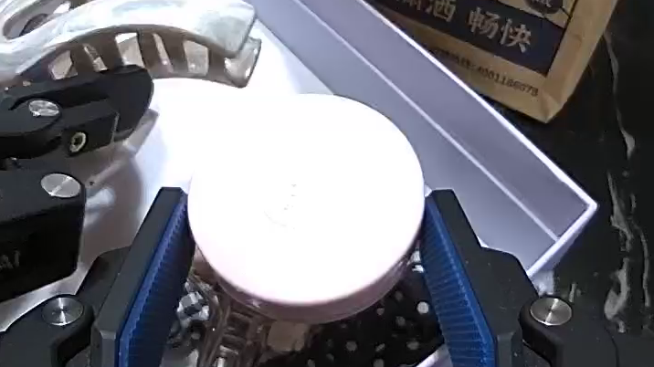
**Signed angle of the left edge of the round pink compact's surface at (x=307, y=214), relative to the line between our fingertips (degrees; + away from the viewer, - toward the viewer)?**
5

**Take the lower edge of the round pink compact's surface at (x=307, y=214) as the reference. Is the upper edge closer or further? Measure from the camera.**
Further.

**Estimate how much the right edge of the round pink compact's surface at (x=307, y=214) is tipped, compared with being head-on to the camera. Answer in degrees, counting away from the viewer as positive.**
-5

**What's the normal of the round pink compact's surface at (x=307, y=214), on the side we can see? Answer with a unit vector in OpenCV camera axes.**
[-0.05, -0.43, -0.90]

